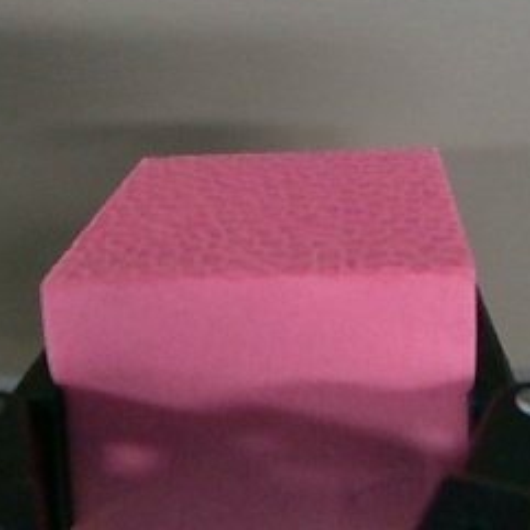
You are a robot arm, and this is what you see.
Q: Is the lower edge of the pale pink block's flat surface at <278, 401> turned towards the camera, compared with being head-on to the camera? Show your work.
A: Normal (right, down, forward): (-0.06, 0.38, -0.93)
Result: Nope
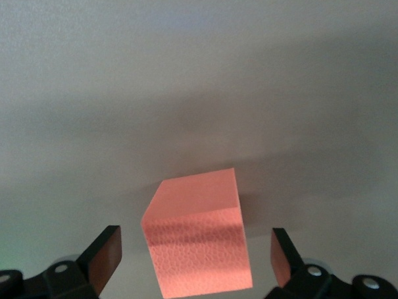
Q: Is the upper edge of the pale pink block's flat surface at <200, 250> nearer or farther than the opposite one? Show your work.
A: Normal (right, down, forward): (-0.04, 0.35, -0.94)
Result: Nearer
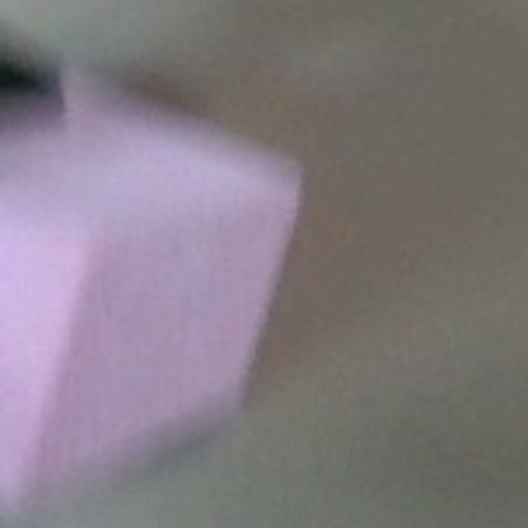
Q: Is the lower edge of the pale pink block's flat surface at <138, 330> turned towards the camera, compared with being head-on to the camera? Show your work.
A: Normal (right, down, forward): (0.82, 0.34, -0.45)
Result: Nope
